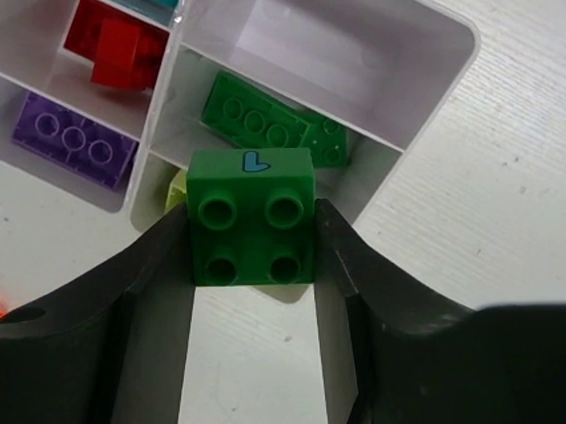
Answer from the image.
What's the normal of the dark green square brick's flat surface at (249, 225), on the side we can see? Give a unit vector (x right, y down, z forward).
x=0.04, y=0.40, z=-0.92

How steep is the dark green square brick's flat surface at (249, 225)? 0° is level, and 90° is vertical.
9 degrees

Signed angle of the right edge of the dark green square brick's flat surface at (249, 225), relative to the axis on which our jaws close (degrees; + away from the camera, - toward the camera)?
2

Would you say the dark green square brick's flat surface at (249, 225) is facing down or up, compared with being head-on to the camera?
down

